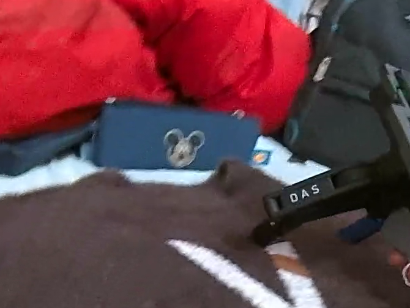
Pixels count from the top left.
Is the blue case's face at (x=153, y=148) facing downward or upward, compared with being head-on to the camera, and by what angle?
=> downward by 7°
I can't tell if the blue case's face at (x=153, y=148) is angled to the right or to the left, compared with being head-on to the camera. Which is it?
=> to the right
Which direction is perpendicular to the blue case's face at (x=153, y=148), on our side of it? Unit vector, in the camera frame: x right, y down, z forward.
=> [0.37, 0.15, -0.92]
